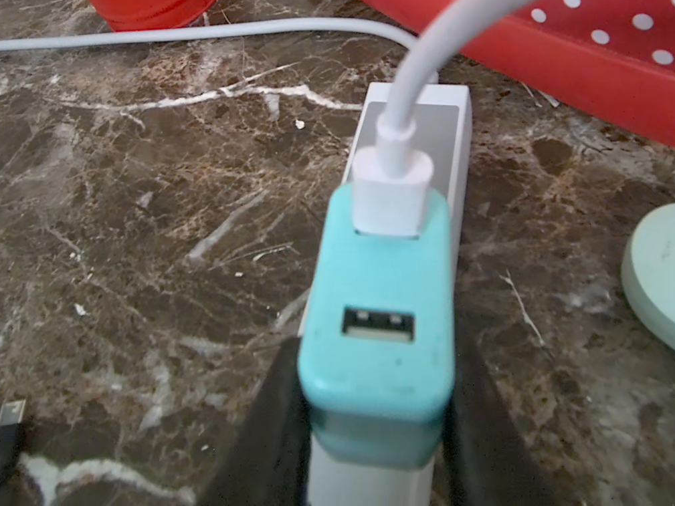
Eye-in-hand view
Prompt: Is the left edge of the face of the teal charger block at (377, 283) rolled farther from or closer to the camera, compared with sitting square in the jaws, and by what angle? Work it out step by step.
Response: Normal (right, down, forward): [-0.10, -0.41, -0.91]
Line between the fingertips: [1.00, 0.02, -0.09]
Result: farther by 2 degrees

